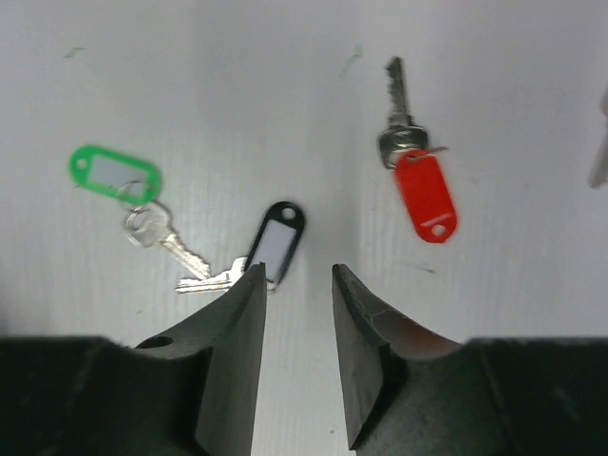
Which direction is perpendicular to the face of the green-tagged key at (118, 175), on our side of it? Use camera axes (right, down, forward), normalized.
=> (-0.05, 0.16, -0.99)
